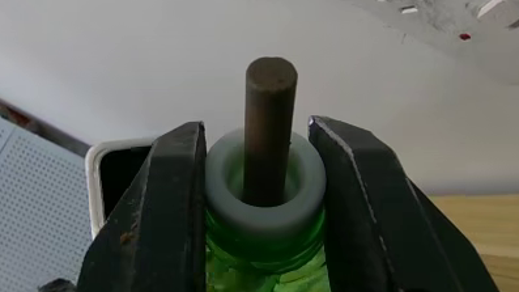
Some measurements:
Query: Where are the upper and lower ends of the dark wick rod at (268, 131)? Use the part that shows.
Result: (272, 57) and (263, 206)
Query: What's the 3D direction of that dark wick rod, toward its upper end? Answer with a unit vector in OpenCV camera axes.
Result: (0.05, -0.80, -0.60)
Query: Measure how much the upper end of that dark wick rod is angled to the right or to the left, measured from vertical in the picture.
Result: 4° right
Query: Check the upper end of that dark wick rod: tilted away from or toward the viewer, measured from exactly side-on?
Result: toward
